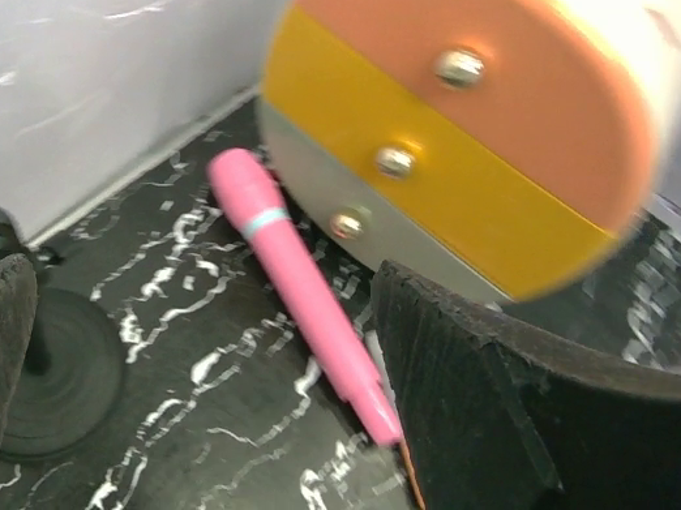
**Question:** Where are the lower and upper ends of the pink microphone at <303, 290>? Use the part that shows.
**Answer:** <392, 445> and <223, 152>

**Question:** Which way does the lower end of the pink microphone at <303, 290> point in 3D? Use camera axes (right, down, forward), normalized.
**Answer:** [0.51, 0.84, -0.17]

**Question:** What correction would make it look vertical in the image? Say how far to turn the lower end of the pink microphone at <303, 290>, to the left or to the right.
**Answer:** turn it to the left by 30 degrees

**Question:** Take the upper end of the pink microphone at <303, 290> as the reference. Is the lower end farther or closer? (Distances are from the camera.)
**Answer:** closer

